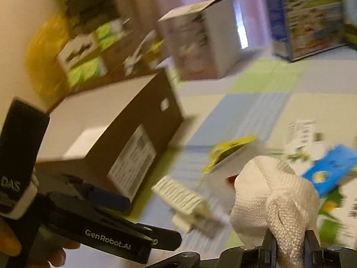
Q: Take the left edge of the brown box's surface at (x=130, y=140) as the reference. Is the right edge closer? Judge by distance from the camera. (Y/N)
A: N
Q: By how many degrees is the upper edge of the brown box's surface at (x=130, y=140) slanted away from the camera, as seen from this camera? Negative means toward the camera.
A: 5
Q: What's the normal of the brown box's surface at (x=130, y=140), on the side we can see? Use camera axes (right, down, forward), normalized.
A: x=0.85, y=-0.05, z=-0.52
